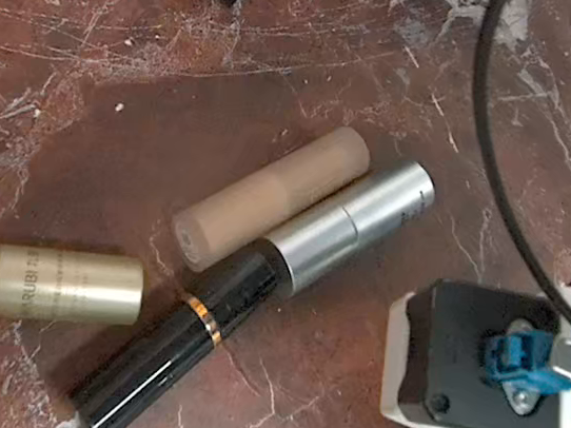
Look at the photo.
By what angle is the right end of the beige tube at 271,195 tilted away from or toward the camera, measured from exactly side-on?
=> 30° away
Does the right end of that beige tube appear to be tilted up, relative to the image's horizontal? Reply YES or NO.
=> YES
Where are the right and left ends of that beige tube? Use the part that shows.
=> 364,142 and 179,249
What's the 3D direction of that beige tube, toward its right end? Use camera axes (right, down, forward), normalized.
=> [0.76, -0.42, 0.50]
